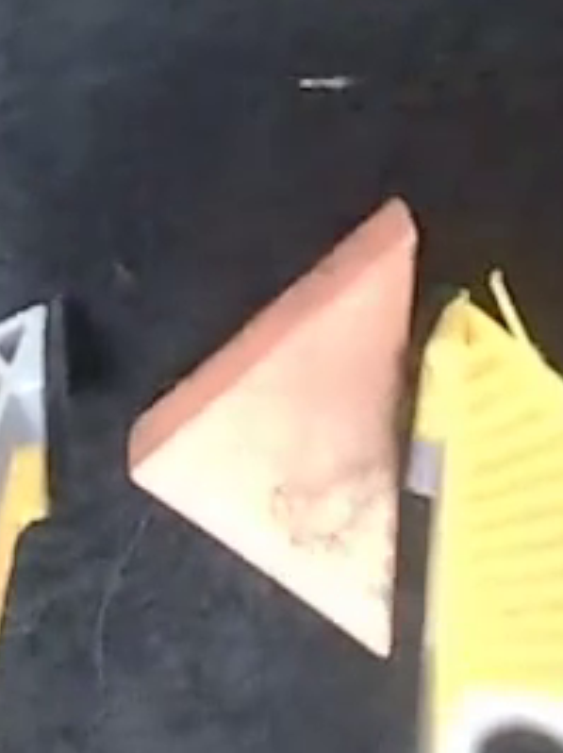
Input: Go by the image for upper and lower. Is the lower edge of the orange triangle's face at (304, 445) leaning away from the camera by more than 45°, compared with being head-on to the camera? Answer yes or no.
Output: No.
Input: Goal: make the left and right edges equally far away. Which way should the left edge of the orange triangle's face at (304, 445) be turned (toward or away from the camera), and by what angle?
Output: Turn it away from the camera by 12°.
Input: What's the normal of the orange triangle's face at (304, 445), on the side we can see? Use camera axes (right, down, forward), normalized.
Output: (0.16, 0.52, -0.84)
